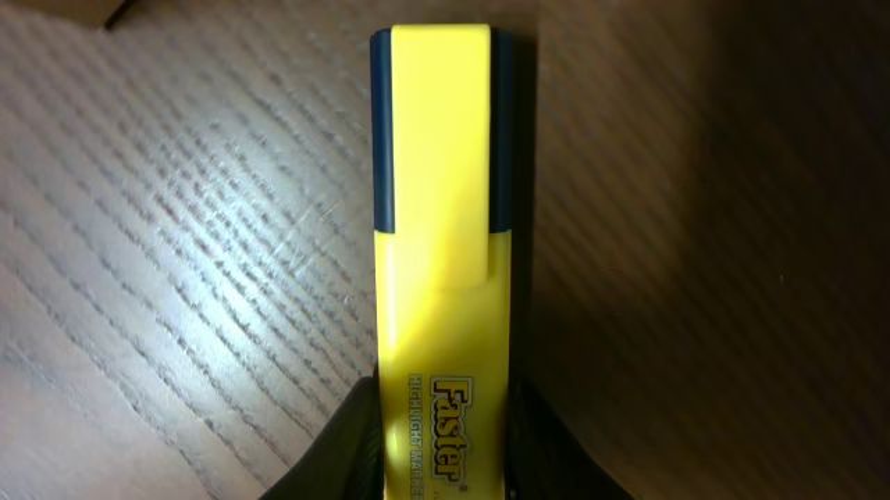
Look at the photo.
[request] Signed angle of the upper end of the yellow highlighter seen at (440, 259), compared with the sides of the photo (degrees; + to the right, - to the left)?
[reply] -1
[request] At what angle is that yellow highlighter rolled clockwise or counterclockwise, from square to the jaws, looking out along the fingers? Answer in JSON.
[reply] {"direction": "CCW", "degrees": 2}
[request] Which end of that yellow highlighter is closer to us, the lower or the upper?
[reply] the upper end
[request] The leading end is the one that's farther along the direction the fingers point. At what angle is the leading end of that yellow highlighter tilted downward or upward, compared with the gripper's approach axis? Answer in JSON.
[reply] {"direction": "up", "degrees": 74}
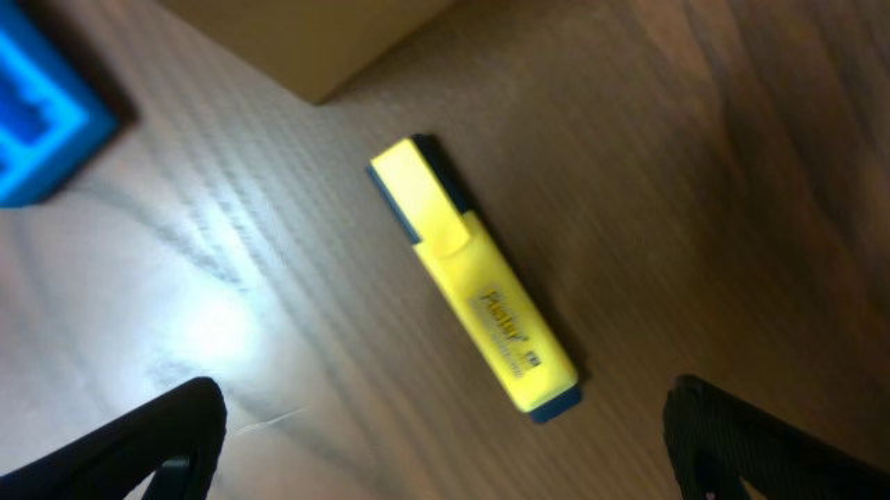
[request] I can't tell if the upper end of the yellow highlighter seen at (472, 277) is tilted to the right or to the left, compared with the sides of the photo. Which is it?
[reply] left
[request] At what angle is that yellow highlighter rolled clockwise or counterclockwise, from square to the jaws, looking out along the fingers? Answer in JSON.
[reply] {"direction": "CCW", "degrees": 34}
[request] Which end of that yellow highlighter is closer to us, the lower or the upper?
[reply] the upper end
